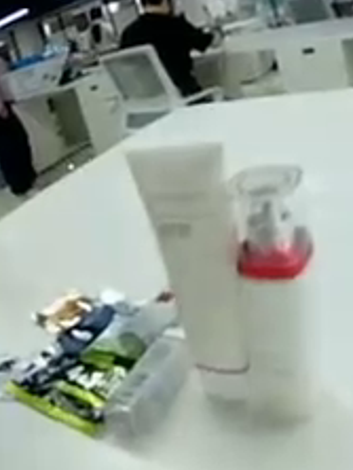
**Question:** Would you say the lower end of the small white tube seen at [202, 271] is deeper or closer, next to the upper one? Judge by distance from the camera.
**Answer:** deeper

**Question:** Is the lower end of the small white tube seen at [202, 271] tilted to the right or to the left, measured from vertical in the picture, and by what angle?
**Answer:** right by 11°

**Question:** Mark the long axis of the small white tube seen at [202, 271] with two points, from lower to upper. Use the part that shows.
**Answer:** [225, 402] and [175, 140]

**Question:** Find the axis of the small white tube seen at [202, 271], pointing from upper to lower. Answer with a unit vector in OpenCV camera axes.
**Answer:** x=0.20, y=0.89, z=0.41

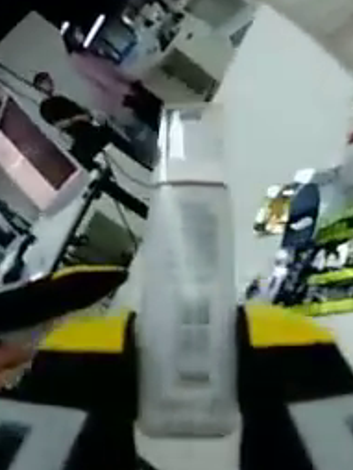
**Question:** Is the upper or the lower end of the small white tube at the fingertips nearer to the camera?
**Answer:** lower

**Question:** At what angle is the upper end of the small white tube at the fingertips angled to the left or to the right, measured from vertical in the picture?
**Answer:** right by 1°

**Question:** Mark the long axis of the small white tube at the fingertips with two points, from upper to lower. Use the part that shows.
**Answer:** [192, 106] and [185, 437]

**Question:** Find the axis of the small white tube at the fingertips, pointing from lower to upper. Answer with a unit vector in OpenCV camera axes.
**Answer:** x=0.04, y=-0.91, z=0.40

